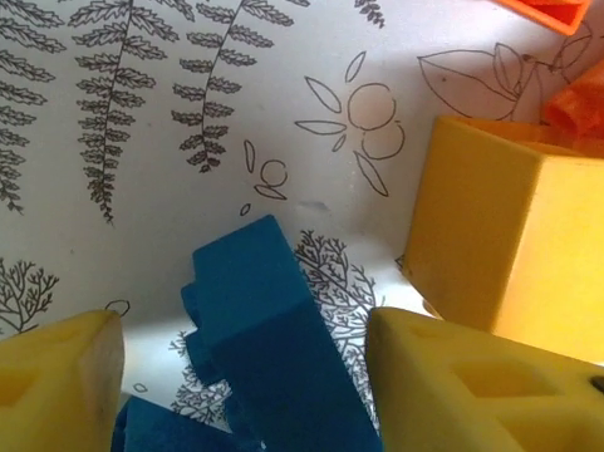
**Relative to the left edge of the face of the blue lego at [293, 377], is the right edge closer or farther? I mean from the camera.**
Farther.

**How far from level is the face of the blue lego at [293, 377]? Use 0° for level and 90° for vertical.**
1°.

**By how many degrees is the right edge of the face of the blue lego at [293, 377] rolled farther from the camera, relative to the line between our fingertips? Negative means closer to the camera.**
8

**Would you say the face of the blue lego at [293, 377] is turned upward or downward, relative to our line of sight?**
Downward.

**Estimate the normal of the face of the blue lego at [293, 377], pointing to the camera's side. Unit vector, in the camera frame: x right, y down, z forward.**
x=0.25, y=0.42, z=-0.87

